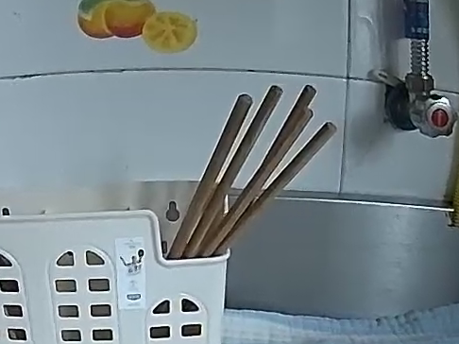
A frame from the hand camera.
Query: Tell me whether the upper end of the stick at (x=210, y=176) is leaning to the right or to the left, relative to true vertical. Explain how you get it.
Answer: Ends: upper (x=247, y=94); lower (x=173, y=259)
Axis, lower to upper (right, down, forward): x=0.37, y=-0.79, z=-0.49
Up: x=0.03, y=-0.97, z=-0.23
Result: To the right
